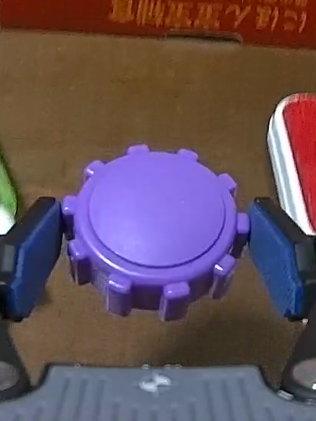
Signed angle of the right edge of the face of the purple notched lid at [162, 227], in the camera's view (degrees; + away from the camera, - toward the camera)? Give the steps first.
Normal (right, down, forward): (0.04, -0.54, -0.84)
Result: 3

